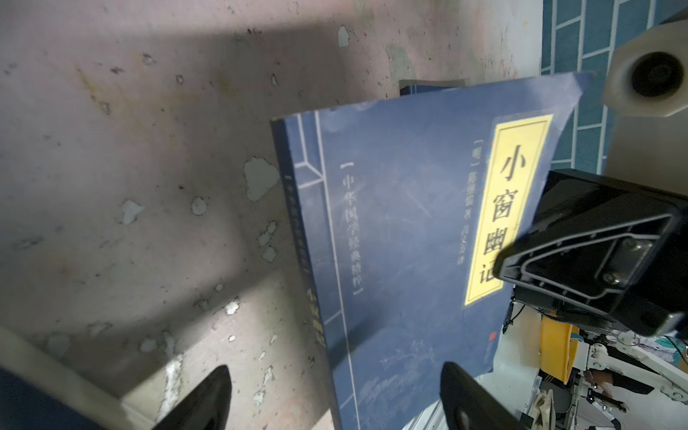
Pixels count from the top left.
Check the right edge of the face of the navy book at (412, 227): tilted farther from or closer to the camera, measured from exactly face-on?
farther from the camera
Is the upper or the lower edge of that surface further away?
the lower edge
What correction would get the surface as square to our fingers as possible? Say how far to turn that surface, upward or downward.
turn it 4° downward
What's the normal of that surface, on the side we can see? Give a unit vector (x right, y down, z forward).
x=0.49, y=0.28, z=-0.82
